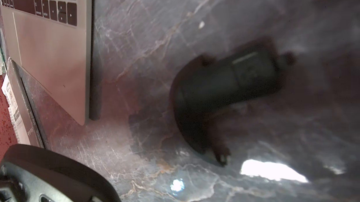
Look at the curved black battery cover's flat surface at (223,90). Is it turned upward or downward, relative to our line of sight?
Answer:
Down.
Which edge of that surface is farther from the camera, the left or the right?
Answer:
Left.
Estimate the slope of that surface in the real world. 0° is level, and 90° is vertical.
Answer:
10 deg.
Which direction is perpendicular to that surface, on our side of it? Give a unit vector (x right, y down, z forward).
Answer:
(-0.42, 0.19, -0.89)
